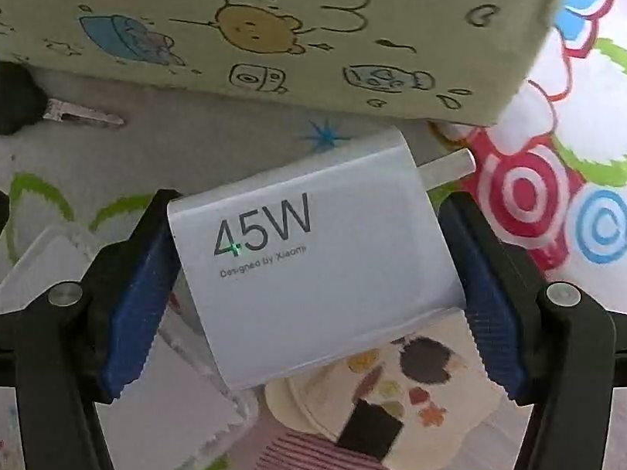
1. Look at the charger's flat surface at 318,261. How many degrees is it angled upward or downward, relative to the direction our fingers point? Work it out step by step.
Normal (right, down, forward): [0.00, 0.02, -1.00]
Fingers: [0.00, -0.55, 0.83]
Result: up by 33 degrees
